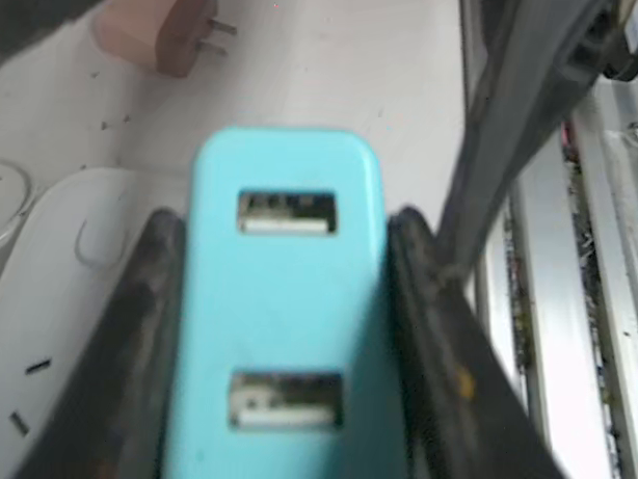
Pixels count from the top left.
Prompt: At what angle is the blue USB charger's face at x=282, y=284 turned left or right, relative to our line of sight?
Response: 3° right

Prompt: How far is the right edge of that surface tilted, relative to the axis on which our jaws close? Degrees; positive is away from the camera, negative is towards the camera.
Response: 3

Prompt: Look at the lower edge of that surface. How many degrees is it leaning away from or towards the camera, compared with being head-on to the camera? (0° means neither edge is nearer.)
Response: 13° towards the camera

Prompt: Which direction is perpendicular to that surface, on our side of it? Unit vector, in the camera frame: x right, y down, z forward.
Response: [0.10, -0.27, -0.96]

